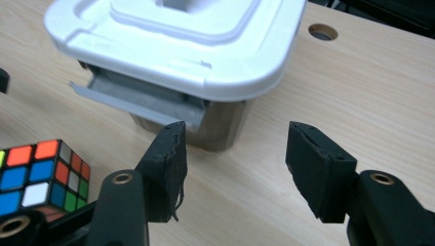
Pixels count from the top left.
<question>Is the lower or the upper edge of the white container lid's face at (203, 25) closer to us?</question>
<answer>Lower.</answer>
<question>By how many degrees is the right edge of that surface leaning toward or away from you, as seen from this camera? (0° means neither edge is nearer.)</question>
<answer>3° toward.</answer>
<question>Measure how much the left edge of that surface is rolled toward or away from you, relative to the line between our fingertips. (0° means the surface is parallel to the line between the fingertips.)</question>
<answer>0°.</answer>
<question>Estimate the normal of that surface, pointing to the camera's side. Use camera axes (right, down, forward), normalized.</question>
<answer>x=0.01, y=-0.55, z=-0.84</answer>
